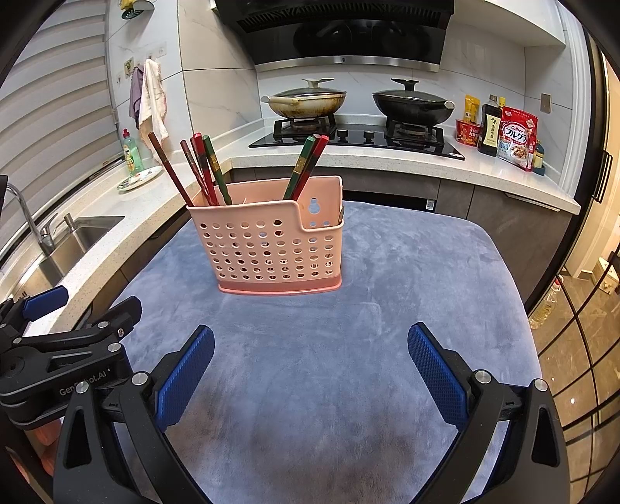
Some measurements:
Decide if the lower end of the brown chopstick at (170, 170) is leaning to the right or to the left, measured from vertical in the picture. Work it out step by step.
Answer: Ends: lower (191, 207); upper (150, 132)
Result: right
